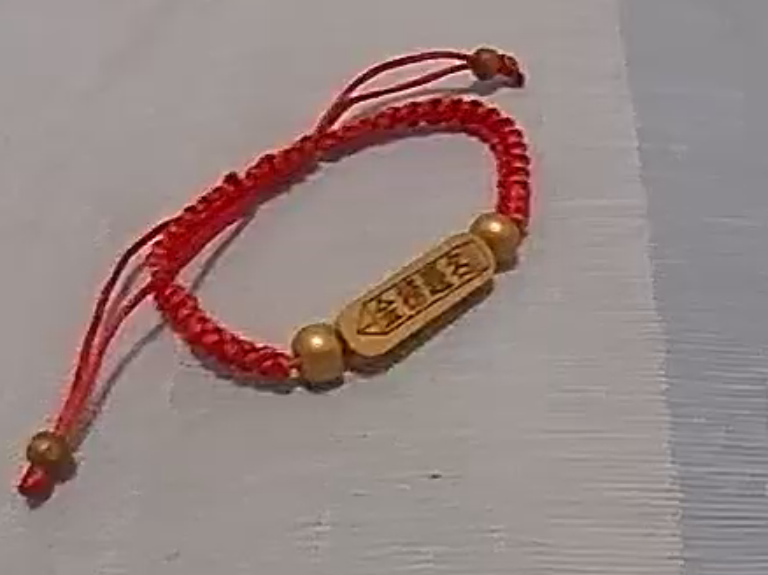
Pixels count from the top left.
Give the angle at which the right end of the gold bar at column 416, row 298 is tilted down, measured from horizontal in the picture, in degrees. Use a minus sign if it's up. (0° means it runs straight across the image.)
-33
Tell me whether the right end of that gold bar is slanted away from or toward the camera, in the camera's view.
Away
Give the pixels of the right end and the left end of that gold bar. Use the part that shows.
column 489, row 251 and column 343, row 347
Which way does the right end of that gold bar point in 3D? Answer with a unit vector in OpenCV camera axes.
[0.73, -0.48, 0.49]
